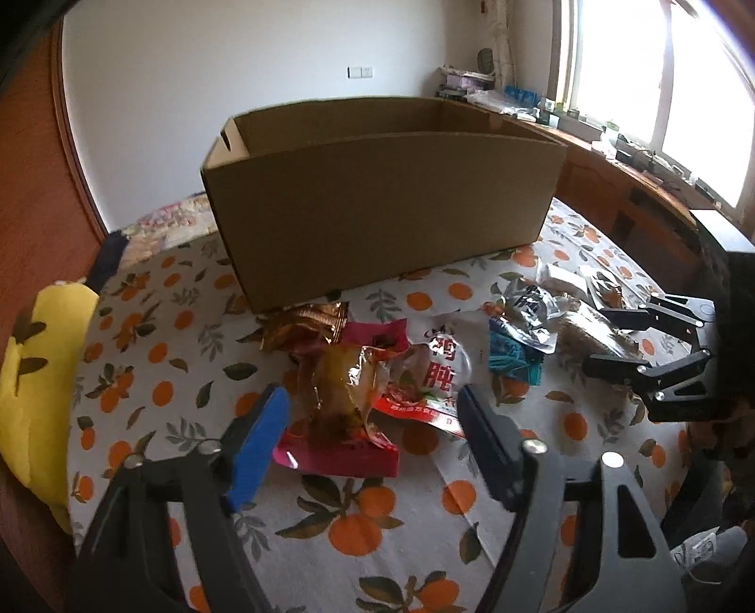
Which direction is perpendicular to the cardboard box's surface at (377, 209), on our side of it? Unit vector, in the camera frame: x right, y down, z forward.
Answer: [0.38, 0.71, -0.59]
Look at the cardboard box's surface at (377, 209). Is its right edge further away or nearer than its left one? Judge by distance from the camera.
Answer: Further away.
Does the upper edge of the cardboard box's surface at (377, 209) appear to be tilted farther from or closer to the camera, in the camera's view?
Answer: Closer.
